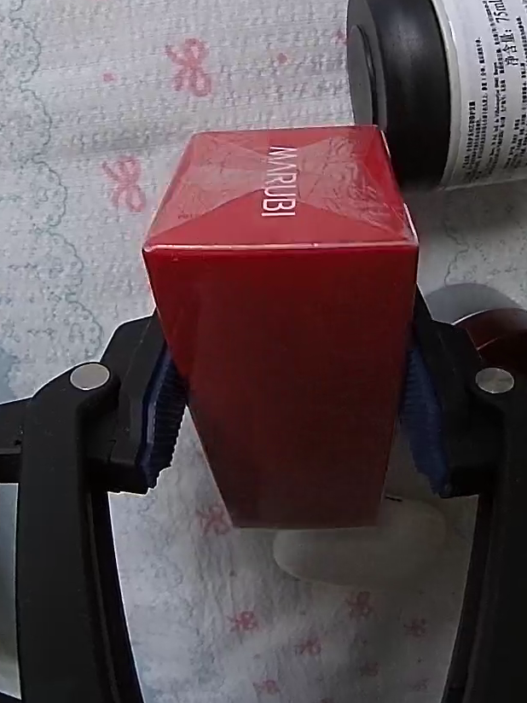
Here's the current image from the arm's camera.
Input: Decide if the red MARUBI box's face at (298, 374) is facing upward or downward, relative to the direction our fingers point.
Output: downward
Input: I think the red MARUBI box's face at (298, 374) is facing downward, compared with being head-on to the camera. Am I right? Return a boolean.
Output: true
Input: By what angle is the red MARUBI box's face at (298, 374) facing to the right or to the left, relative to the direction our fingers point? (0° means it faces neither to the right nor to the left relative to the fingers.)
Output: 0°
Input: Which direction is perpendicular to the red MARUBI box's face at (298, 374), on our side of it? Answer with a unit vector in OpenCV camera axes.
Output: (-0.04, 0.73, -0.68)
